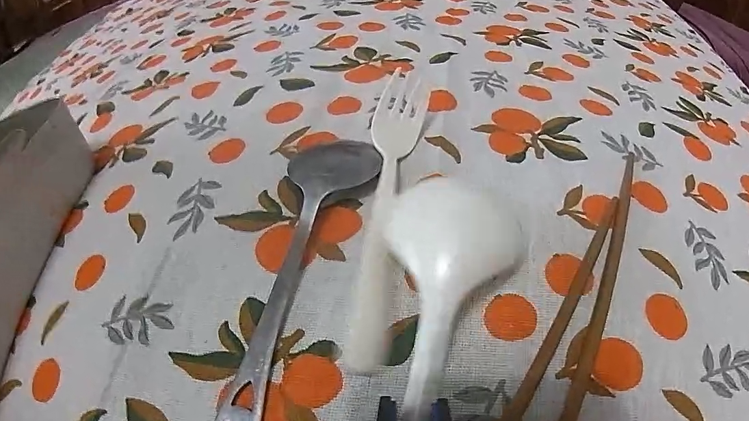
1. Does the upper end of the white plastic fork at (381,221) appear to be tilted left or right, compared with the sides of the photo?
right
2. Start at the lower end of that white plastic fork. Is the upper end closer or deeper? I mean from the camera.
deeper
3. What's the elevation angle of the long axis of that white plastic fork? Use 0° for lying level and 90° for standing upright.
0°
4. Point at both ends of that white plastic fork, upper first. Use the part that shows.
(405,72) and (360,372)
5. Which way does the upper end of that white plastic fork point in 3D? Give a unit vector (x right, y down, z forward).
x=0.12, y=-0.74, z=0.67
